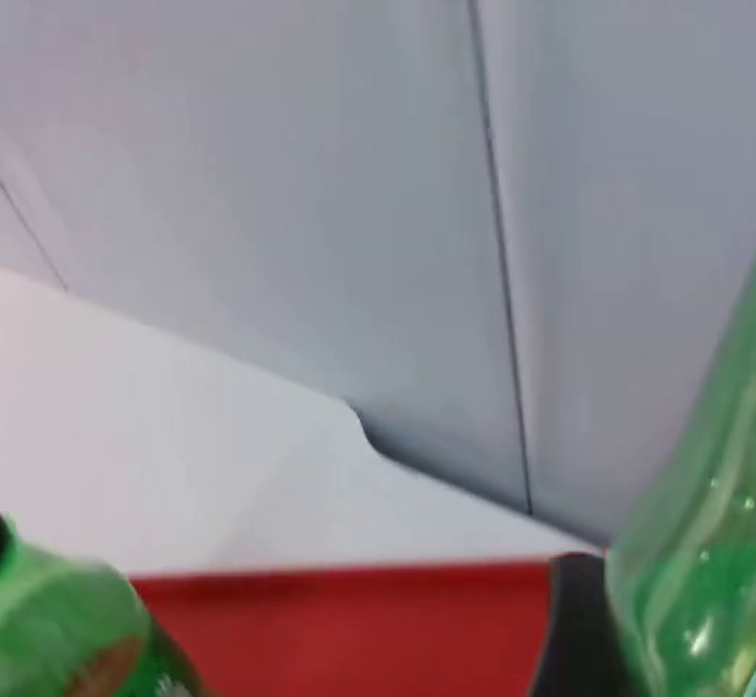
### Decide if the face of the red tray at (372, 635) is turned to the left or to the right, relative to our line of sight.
Left

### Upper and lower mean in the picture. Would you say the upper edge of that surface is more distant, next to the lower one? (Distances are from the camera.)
Yep

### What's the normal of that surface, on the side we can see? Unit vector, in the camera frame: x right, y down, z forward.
x=-0.19, y=-0.63, z=-0.76

